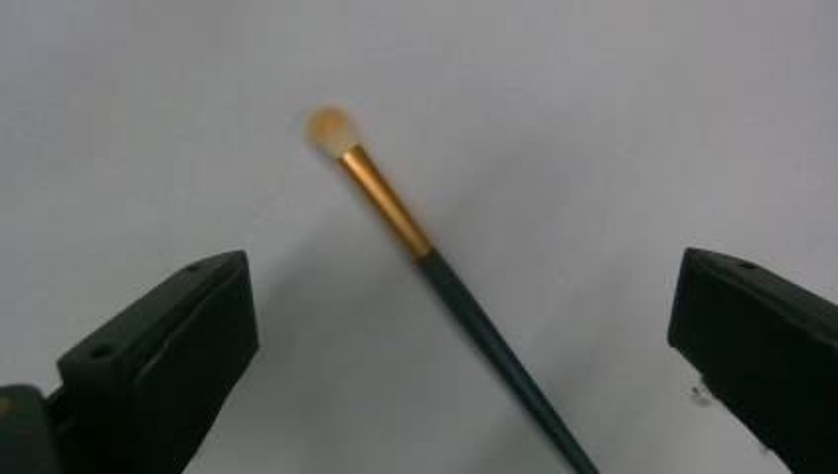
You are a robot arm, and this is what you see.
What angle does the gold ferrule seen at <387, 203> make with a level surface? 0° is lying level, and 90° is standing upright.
6 degrees.

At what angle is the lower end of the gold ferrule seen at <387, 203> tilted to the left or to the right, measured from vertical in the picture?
37 degrees to the right.

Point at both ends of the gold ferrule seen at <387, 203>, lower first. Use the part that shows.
<425, 254> and <348, 151>

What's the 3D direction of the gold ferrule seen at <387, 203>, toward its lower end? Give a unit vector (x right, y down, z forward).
[0.58, 0.78, 0.23]

